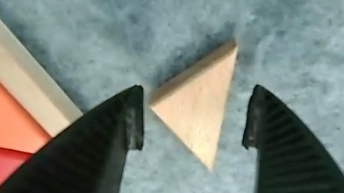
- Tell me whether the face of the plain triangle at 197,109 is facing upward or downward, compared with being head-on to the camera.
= down
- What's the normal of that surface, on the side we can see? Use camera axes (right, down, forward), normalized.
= x=0.03, y=0.55, z=-0.83
